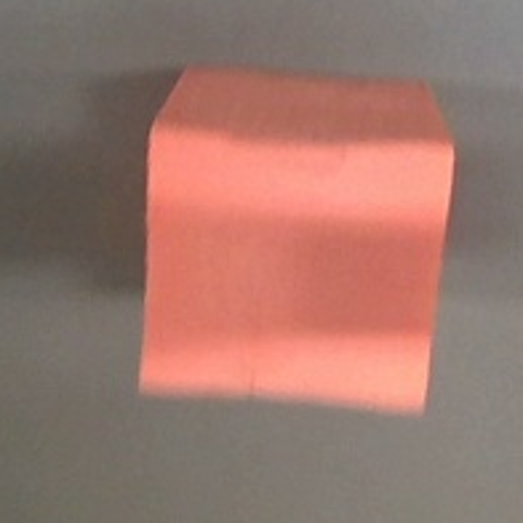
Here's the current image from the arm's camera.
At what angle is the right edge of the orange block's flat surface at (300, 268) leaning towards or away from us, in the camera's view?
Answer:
Towards by 4°.
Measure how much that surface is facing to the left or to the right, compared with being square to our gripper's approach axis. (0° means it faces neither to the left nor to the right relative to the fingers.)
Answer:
Left by 3°.
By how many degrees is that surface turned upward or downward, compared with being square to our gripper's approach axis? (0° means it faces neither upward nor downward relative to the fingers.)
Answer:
Down by 1°.
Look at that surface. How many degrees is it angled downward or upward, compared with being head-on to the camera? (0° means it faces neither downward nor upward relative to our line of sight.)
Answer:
Down by 20°.
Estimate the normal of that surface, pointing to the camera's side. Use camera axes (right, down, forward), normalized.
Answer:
[-0.11, 0.33, -0.94]
